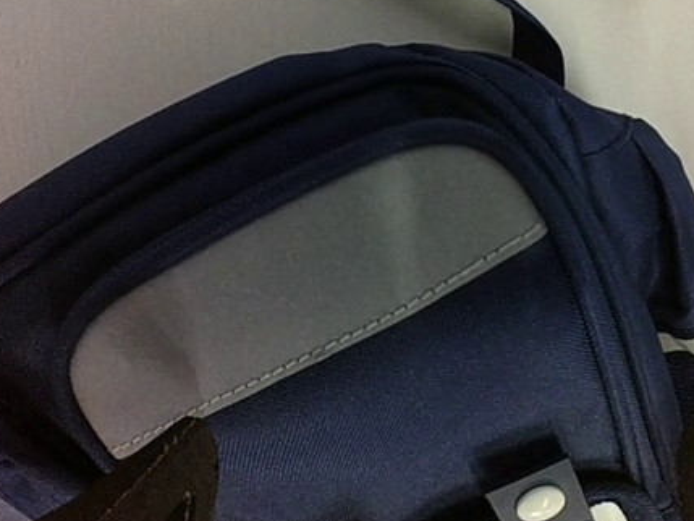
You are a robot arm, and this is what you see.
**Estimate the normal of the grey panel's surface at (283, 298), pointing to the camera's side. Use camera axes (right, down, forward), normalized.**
[0.01, 0.12, -0.99]

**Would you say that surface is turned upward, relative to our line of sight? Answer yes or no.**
No

